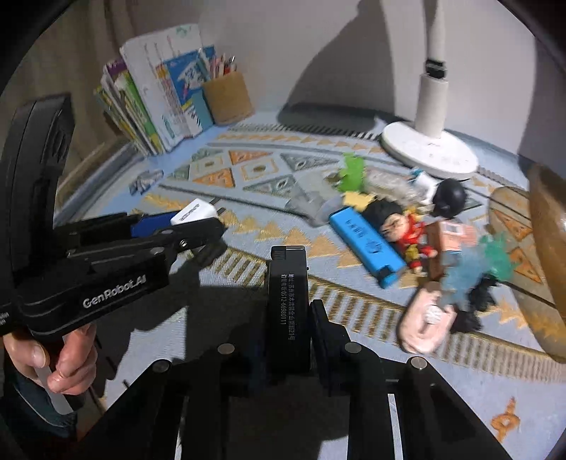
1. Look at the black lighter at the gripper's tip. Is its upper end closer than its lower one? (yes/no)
no
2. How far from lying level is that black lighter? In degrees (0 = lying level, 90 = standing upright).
2°
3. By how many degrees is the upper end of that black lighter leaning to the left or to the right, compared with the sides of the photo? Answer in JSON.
{"direction": "none", "degrees": 0}
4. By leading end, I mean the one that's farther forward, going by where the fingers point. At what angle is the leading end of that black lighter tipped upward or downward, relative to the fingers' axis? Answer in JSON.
{"direction": "up", "degrees": 37}
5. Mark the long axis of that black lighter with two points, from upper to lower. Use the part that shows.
x=288, y=245 and x=288, y=375
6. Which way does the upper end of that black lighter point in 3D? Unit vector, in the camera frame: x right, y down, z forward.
[0.01, -0.73, 0.69]
